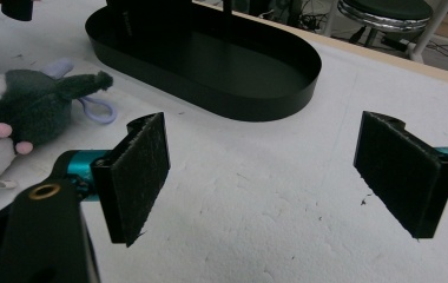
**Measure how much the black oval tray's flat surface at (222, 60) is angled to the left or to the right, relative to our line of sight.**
right by 2 deg

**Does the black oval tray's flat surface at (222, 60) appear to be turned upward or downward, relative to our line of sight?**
up

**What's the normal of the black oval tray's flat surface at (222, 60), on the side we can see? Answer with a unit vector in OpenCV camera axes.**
(0.01, -0.66, -0.75)

